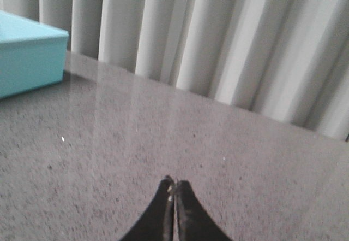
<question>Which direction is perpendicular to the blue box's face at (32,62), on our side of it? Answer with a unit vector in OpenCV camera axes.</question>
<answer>x=0.88, y=0.40, z=-0.25</answer>
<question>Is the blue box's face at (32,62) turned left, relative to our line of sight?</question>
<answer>nope</answer>
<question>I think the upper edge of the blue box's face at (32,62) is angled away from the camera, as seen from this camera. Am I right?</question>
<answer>nope</answer>
